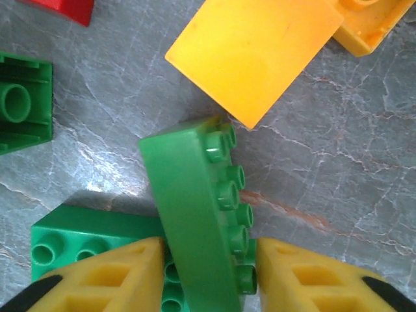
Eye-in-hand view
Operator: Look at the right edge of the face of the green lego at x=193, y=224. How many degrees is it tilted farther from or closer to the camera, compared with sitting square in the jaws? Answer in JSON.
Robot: {"direction": "closer", "degrees": 7}
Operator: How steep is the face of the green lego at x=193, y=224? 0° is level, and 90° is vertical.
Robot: 8 degrees
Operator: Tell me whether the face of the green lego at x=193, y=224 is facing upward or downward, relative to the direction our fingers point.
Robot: up
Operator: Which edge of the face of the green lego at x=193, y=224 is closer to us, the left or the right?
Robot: the right edge
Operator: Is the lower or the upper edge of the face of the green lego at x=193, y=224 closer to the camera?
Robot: the upper edge
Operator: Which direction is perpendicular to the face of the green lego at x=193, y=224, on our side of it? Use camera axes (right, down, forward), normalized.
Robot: x=-0.14, y=0.27, z=-0.95
